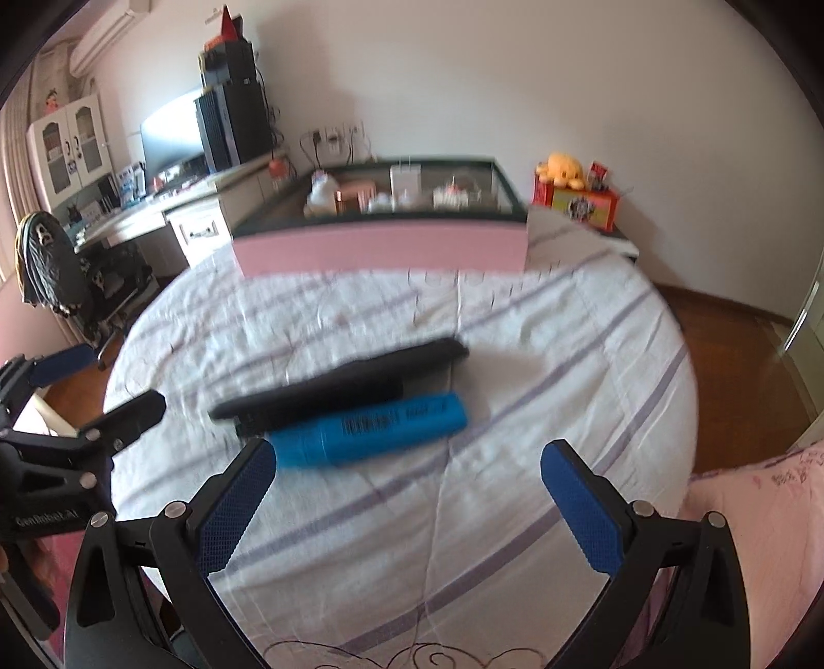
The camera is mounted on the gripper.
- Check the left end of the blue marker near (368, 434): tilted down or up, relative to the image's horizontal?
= down
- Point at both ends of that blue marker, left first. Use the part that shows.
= (270, 455) and (464, 407)
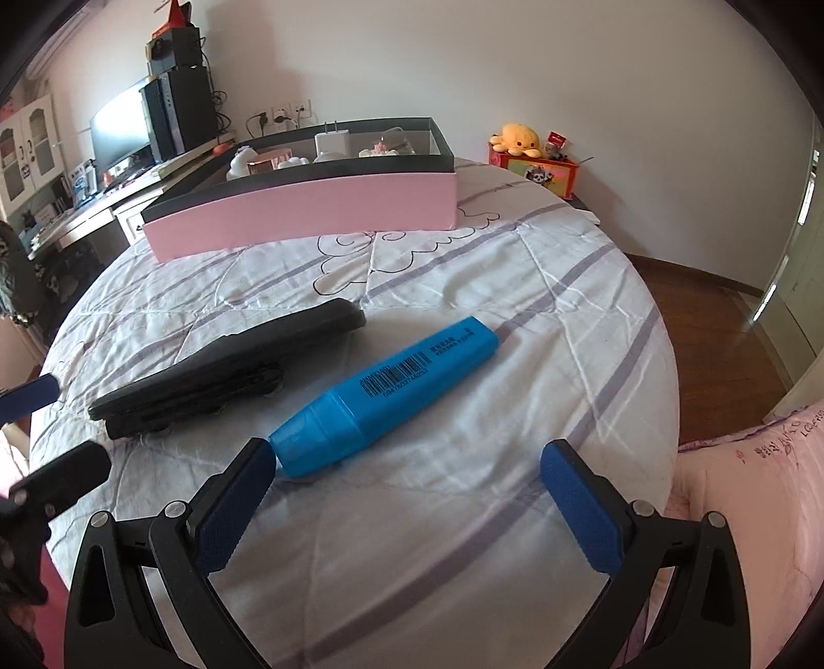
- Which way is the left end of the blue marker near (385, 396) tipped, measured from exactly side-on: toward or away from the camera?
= toward
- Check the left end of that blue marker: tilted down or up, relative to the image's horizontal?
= down
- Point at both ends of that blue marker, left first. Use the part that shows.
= (278, 462) and (491, 328)
